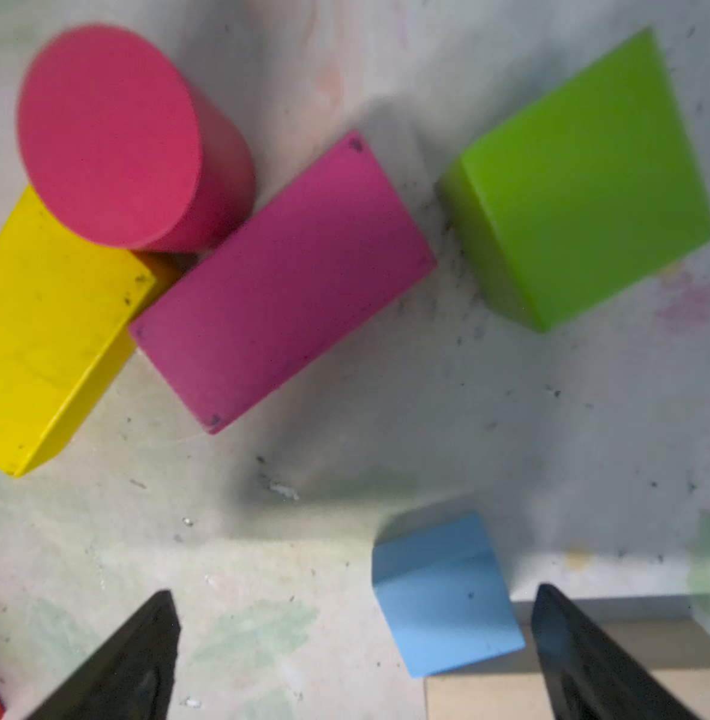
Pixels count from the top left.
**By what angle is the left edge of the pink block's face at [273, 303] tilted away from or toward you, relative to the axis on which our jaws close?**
away by 3 degrees

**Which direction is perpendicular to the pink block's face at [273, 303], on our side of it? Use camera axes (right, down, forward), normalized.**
[-0.04, 0.23, -0.97]

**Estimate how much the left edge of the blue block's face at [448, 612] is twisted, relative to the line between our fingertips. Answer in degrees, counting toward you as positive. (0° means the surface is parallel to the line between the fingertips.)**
-4

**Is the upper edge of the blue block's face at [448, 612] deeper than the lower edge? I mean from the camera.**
no

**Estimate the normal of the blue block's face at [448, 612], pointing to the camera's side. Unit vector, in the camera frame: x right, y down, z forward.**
[-0.05, 0.23, -0.97]

